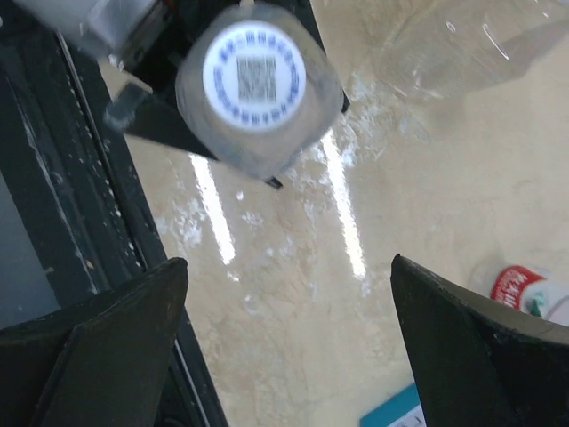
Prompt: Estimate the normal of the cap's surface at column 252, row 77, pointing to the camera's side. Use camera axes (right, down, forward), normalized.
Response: [0.07, 0.29, -0.95]

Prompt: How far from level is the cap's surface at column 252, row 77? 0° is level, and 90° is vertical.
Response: 6°

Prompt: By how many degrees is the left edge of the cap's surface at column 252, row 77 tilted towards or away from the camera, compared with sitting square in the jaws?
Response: 5° towards the camera

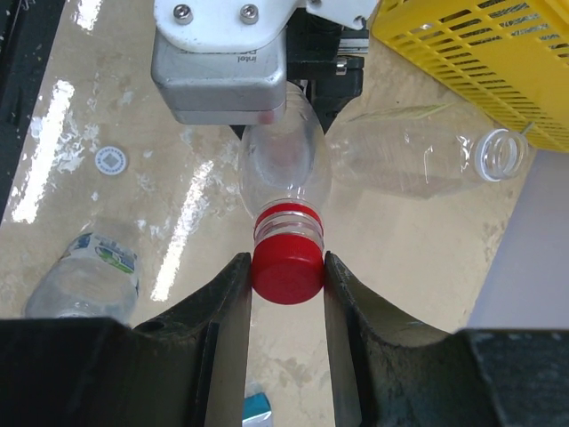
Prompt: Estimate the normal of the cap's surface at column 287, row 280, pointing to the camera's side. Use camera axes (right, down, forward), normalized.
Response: [0.03, 0.60, -0.80]

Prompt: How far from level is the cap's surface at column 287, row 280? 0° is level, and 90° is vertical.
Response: 31°

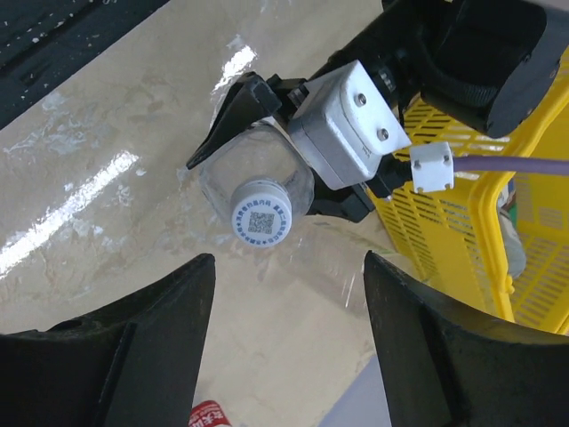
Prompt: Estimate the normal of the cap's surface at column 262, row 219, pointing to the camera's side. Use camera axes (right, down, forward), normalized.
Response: [-0.02, 0.39, -0.92]

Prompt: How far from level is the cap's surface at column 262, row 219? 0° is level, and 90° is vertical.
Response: 33°

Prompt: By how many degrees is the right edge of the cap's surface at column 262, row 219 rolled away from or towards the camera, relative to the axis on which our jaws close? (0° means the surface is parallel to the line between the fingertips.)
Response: 0°

